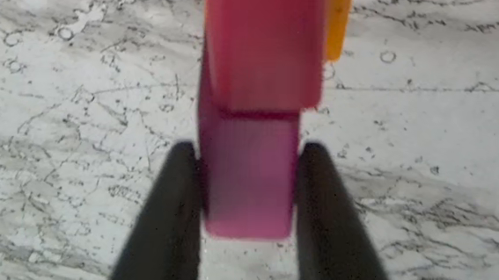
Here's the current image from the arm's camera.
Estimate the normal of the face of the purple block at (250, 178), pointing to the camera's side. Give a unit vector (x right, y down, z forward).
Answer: [0.00, 0.74, -0.67]
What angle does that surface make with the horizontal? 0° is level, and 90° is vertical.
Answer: 9°
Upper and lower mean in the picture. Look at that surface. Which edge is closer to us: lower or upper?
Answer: The upper edge
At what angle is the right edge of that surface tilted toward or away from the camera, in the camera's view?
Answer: 0°
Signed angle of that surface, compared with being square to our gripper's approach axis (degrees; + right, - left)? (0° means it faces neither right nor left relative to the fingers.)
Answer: 0
